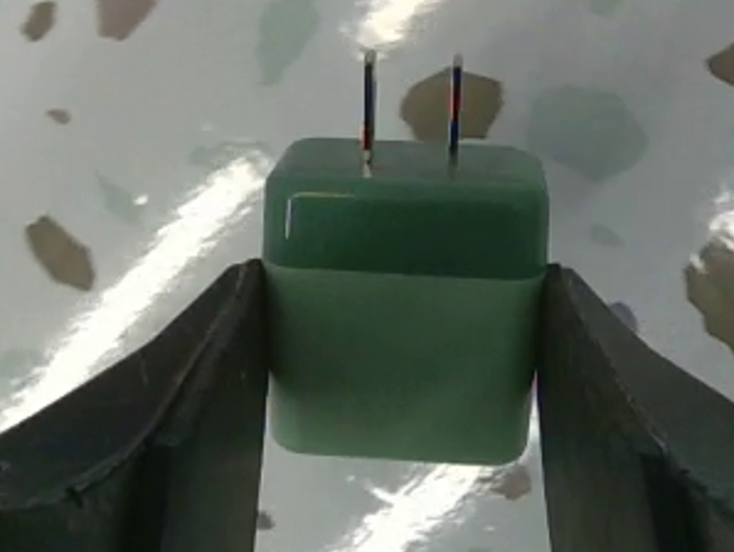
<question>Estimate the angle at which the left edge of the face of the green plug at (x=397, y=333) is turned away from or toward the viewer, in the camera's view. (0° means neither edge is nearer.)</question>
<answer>4 deg away</answer>
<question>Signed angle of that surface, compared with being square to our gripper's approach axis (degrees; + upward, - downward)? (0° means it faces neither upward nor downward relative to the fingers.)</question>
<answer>33</answer>
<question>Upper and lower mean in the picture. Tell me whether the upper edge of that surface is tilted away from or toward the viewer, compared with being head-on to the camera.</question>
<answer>toward</answer>
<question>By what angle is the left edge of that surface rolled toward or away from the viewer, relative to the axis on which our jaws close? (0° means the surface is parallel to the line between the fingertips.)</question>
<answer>3 deg away</answer>
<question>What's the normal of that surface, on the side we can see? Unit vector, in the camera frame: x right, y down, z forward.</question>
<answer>x=-0.09, y=0.39, z=-0.92</answer>
